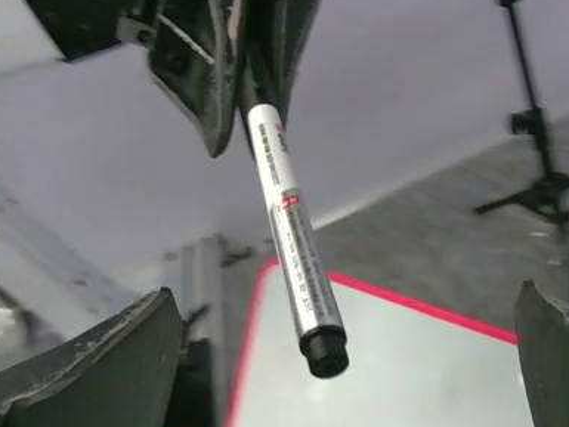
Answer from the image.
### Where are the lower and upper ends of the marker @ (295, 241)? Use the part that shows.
(333, 377) and (256, 105)

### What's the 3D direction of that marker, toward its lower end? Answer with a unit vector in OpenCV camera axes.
(0.17, 0.62, -0.77)

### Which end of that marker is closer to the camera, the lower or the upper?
lower

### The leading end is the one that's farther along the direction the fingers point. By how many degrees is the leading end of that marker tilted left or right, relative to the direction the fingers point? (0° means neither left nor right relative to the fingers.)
left by 15 degrees

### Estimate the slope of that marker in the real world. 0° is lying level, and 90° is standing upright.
6 degrees

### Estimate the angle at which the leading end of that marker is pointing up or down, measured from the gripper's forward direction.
down by 10 degrees

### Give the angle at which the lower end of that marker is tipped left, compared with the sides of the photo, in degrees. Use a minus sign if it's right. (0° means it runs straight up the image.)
-16

